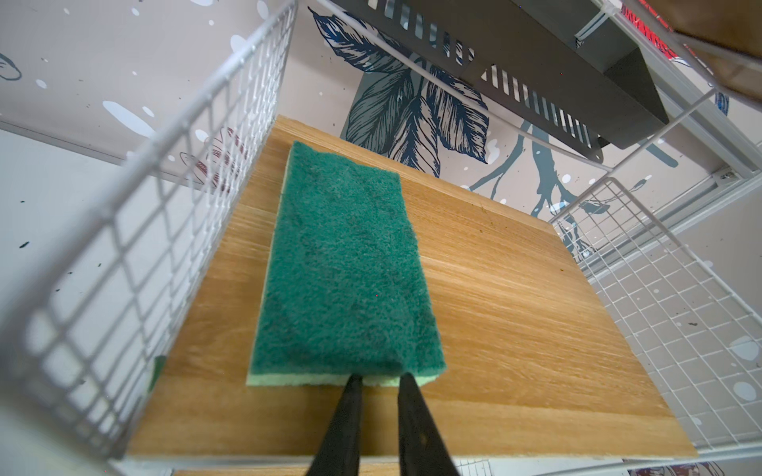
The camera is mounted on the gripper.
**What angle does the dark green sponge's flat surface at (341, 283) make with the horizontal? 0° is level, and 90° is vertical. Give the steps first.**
Normal (right, down, forward): (0.37, -0.61, -0.70)
Up: (0.42, -0.62, -0.66)
Result: 4 deg

